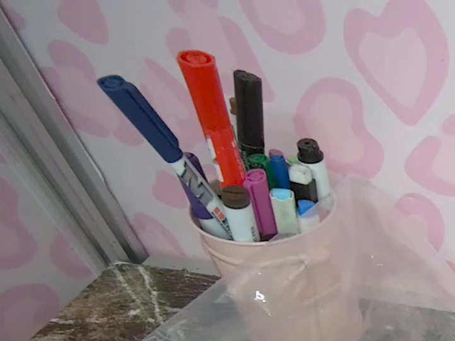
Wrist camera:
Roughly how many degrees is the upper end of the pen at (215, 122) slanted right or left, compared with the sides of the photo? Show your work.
Ends: upper (193, 50); lower (235, 186)
Result: left by 17°
